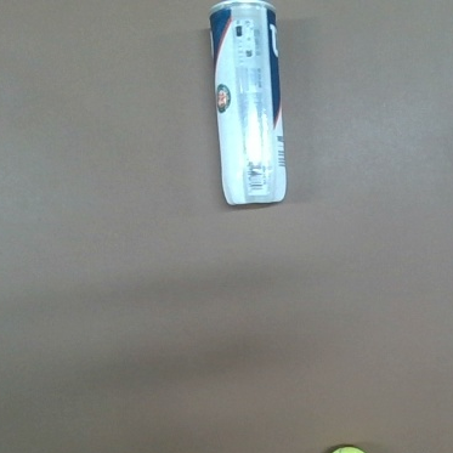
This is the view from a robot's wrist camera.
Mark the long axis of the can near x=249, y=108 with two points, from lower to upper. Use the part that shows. x=254, y=203 and x=243, y=0
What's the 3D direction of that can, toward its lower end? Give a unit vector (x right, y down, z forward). [0.06, 0.99, 0.11]
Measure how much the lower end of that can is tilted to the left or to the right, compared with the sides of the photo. Right by 3 degrees.
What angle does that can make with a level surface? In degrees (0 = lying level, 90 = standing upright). 3 degrees.
